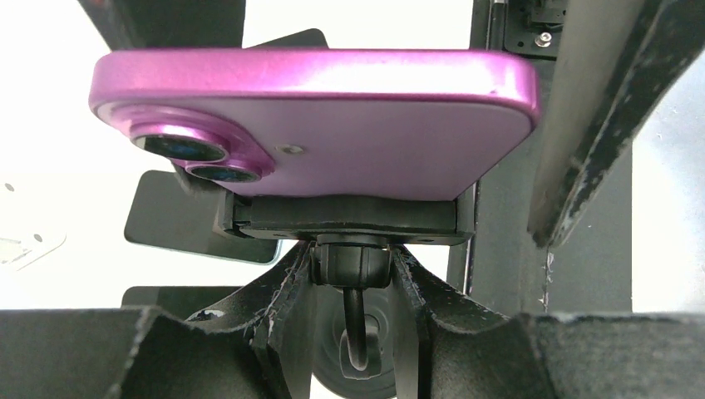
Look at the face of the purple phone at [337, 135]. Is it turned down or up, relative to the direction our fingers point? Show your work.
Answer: Normal (right, down, forward): [-0.04, 0.97, -0.26]
Fingers: [0.01, -0.76, 0.65]
Result: Down
